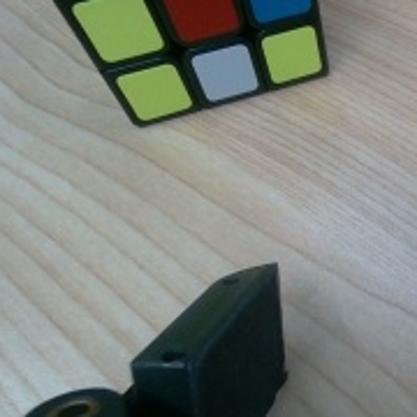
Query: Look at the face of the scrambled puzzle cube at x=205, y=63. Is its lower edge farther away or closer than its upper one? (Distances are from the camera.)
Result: Farther away.
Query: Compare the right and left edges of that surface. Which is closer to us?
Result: The left edge.
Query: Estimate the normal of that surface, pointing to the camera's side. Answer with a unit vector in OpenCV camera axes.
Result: x=0.16, y=0.75, z=-0.64
